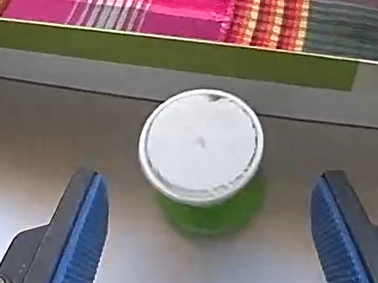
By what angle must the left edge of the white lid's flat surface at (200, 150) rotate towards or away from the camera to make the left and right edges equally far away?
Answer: turn it towards the camera by 4 deg
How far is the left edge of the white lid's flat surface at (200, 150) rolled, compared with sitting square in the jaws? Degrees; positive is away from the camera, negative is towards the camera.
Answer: 3
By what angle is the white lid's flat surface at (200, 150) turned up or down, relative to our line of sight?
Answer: up by 26 deg
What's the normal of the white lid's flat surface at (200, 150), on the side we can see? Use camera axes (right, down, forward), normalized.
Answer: x=-0.08, y=-0.46, z=-0.89
